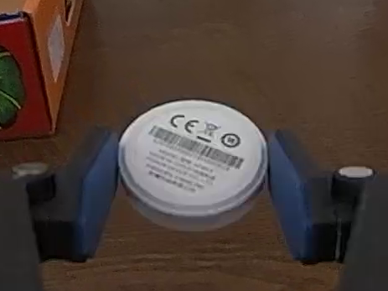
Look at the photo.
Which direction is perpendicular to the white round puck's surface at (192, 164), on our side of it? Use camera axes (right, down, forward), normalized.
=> (-0.06, -0.69, -0.72)
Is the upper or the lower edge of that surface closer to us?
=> The lower edge
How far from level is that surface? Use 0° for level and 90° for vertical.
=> 9°
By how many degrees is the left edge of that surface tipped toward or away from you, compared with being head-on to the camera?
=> Away from me by 5°
